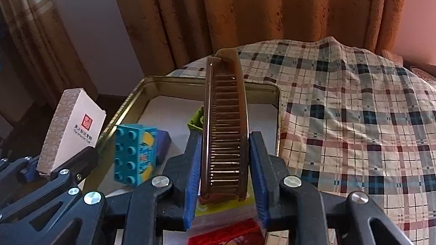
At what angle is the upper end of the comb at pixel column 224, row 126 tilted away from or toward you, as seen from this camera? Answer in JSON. {"direction": "away", "degrees": 25}
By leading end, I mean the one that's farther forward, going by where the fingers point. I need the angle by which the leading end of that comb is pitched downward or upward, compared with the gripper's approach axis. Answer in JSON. {"direction": "up", "degrees": 41}
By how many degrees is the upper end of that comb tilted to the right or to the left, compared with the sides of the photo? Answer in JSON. {"direction": "none", "degrees": 0}
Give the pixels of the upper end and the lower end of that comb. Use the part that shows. column 225, row 48 and column 224, row 203
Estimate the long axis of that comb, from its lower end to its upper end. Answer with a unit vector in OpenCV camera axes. (0.02, -0.92, 0.40)
